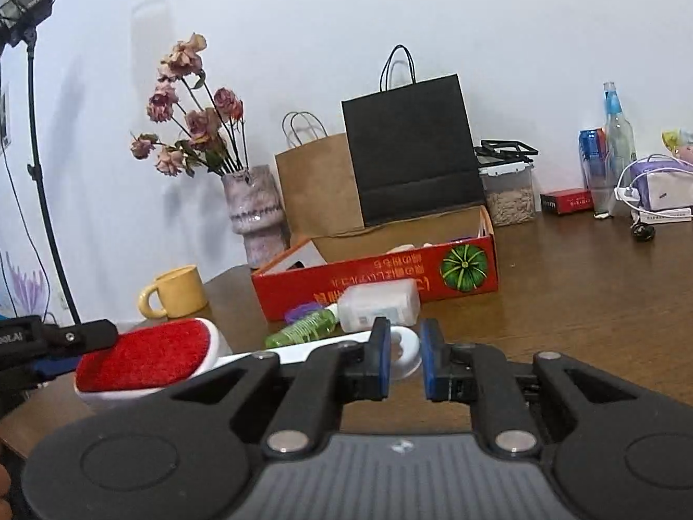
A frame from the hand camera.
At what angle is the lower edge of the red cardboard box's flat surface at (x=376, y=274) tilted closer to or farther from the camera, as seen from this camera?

21 deg farther from the camera.

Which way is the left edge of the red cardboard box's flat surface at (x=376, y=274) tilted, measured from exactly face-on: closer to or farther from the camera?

Farther from the camera.

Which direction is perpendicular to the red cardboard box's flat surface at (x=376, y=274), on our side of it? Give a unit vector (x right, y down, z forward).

x=-0.27, y=0.32, z=-0.91

